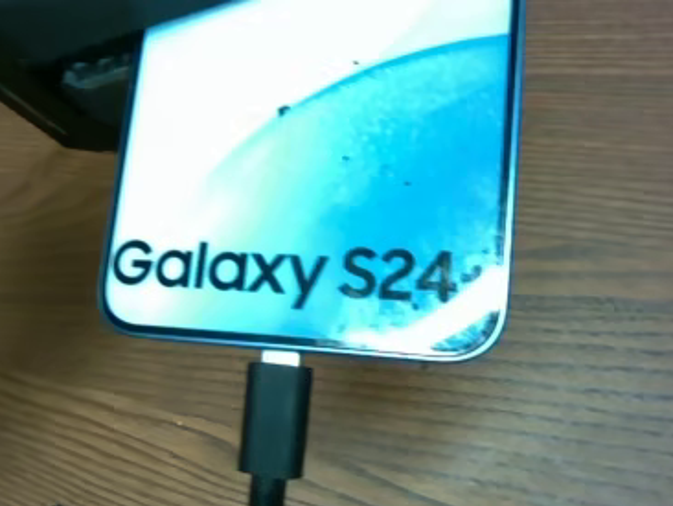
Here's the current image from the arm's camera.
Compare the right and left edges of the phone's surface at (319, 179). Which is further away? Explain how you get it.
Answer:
Normal (right, down, forward): (-0.16, -0.27, -0.95)
Result: The left edge
